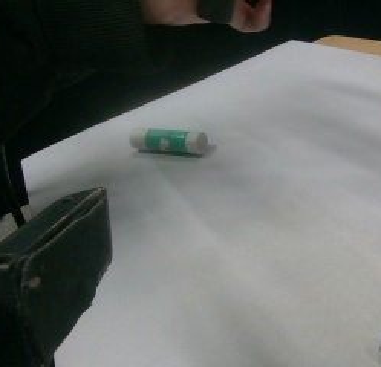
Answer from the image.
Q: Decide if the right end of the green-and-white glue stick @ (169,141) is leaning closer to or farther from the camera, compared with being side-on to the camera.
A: Closer.
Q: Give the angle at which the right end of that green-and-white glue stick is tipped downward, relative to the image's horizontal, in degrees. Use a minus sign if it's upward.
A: 5
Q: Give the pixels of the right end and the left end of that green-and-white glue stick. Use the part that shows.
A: (207,144) and (130,137)
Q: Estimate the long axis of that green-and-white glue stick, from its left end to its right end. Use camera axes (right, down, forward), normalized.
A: x=0.84, y=0.13, z=-0.53
